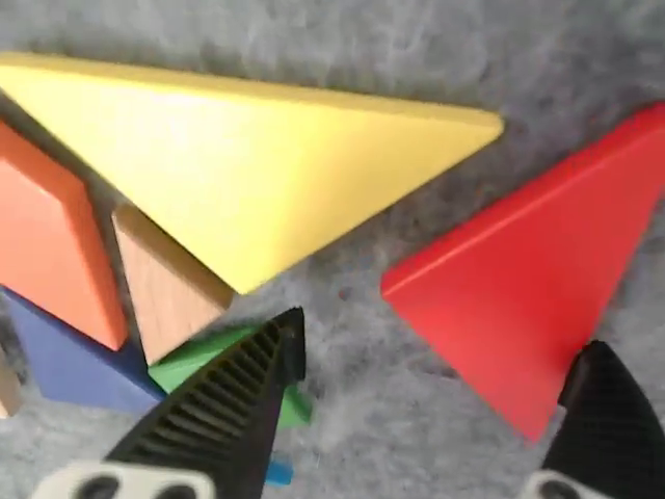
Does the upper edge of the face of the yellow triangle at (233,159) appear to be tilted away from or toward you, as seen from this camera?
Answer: Toward
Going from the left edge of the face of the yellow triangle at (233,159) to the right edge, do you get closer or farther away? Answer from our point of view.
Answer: Closer
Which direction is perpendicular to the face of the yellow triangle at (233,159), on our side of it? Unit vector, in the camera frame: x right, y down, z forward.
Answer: (-0.08, 0.59, -0.80)
